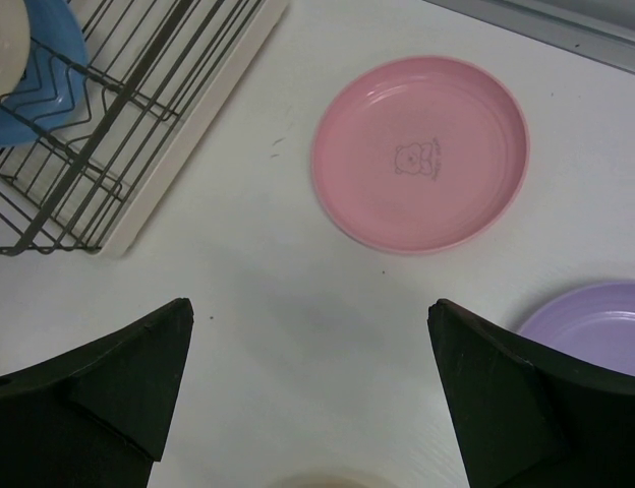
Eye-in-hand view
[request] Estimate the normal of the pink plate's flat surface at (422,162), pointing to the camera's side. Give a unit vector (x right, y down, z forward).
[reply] x=-0.26, y=-0.21, z=-0.94
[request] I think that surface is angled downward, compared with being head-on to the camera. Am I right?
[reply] no
